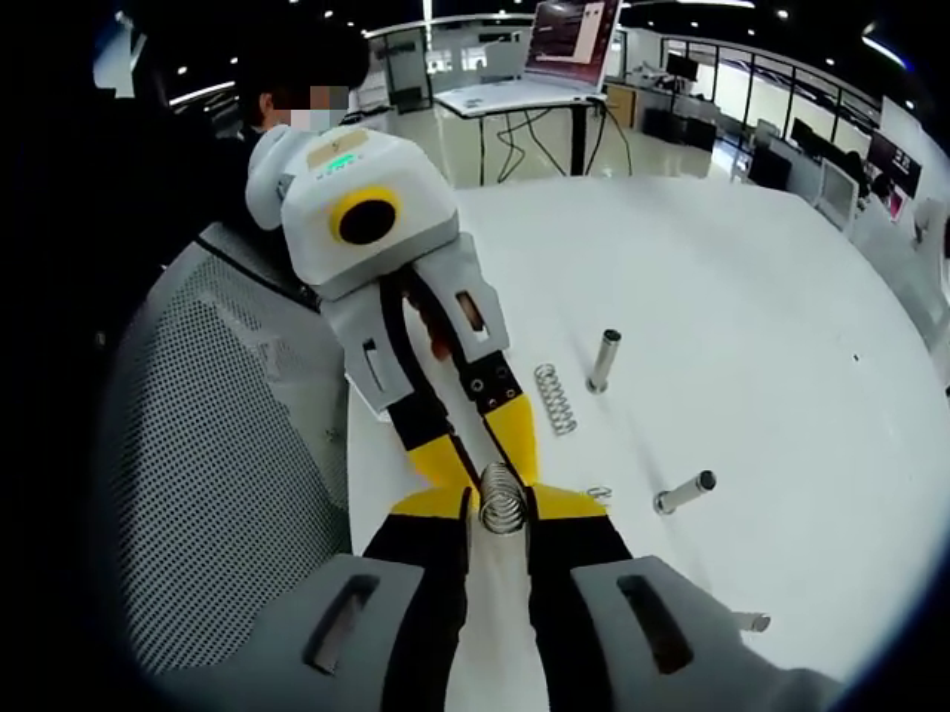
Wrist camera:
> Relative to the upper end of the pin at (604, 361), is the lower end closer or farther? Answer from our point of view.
farther
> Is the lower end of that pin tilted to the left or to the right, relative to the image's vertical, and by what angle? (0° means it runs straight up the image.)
to the left by 19°
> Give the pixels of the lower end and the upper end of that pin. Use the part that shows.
(593, 392) and (614, 329)
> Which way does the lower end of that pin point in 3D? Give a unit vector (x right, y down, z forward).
x=0.13, y=0.58, z=0.80
